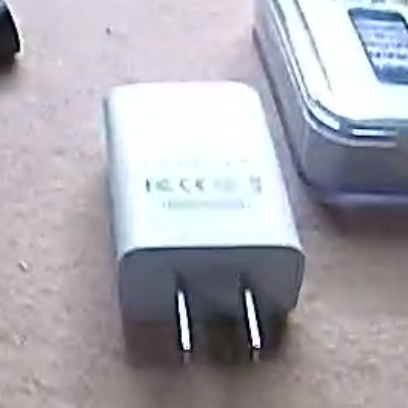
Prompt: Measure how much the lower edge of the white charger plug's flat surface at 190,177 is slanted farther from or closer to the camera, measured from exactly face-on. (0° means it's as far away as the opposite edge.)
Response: Closer by 44 deg.

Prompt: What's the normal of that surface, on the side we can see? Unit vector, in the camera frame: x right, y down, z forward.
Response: (0.05, -0.68, -0.74)

